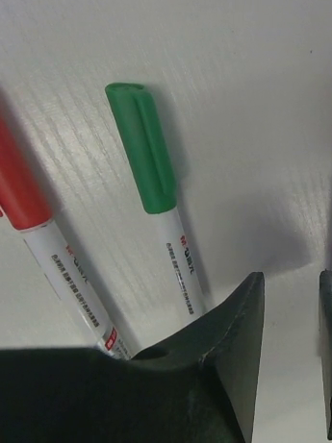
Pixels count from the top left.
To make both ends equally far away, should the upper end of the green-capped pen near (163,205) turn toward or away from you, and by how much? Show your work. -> Ends: upper (125,81); lower (198,319)
Axis, lower to upper (right, down, forward): (-0.26, -0.89, -0.38)
Result: Turn it 22° away from me.
